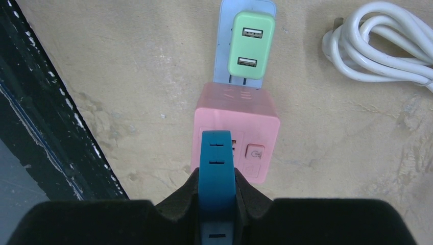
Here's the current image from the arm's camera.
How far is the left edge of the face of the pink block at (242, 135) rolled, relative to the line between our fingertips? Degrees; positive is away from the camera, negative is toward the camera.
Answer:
4
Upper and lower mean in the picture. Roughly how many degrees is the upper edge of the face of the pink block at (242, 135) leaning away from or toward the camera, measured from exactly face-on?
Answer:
toward by 29°
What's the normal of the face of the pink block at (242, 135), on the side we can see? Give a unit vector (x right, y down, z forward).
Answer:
[-0.08, 0.44, -0.89]
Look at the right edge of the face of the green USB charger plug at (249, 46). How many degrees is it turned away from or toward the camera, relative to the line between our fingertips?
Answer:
toward by 8°
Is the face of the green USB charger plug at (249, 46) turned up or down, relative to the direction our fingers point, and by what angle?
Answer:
up by 19°
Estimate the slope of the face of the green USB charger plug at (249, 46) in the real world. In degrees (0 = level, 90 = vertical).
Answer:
4°
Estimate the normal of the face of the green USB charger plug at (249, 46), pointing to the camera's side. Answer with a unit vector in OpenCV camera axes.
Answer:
[-0.15, 0.44, -0.89]
